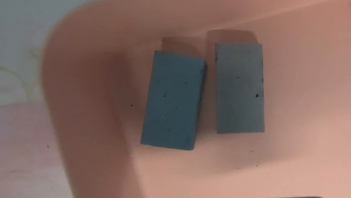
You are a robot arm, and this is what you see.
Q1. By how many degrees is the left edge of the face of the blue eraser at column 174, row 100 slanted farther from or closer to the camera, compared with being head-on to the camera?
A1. 9° farther.

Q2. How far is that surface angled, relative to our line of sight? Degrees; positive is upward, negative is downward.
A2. 0

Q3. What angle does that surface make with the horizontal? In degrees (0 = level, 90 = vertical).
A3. 4°.

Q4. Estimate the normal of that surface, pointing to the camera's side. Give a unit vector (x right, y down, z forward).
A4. [-0.15, -0.01, -0.99]

